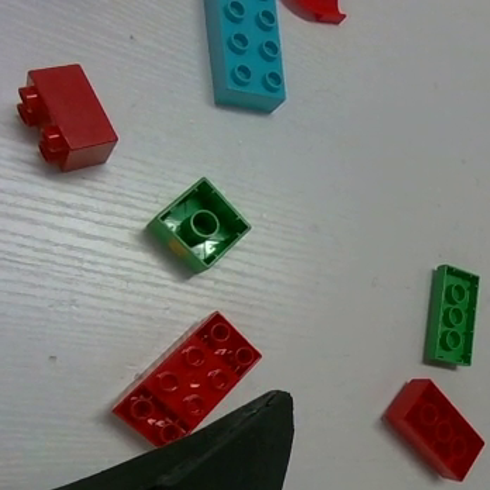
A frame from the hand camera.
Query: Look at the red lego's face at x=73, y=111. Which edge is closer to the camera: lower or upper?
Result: lower
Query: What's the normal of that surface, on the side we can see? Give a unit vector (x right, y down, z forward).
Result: [0.32, -0.17, -0.93]
